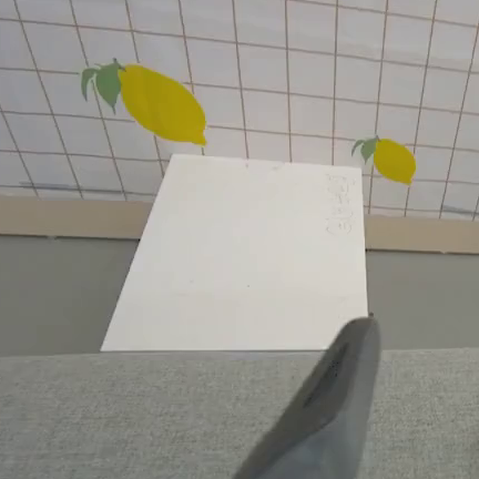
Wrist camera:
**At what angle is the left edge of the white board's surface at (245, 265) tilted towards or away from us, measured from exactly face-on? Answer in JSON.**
{"direction": "away", "degrees": 7}

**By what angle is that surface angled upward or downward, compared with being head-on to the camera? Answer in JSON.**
{"direction": "up", "degrees": 46}

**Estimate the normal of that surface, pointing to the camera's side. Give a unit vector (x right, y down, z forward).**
x=-0.09, y=-0.75, z=-0.66

